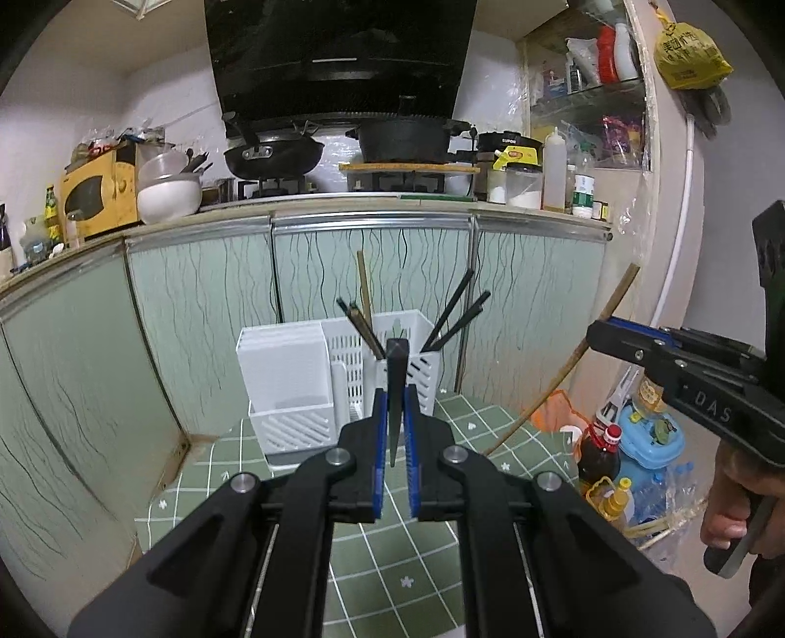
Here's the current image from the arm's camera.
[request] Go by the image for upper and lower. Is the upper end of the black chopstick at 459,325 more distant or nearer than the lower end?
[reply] Nearer
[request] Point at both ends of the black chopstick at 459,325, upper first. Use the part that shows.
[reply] 491,293 and 426,357
